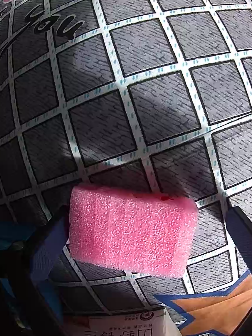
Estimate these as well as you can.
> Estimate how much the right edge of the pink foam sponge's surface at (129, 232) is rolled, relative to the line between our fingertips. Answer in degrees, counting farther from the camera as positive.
-3
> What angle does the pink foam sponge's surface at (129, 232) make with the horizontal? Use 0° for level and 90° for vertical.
5 degrees
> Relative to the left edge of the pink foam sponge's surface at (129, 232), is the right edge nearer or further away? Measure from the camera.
nearer
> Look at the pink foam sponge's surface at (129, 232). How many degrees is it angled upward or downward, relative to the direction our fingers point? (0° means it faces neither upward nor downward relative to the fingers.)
up by 13 degrees
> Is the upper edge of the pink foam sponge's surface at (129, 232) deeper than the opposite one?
no
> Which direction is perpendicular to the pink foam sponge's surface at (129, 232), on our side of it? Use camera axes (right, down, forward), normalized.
x=-0.18, y=0.10, z=-0.98
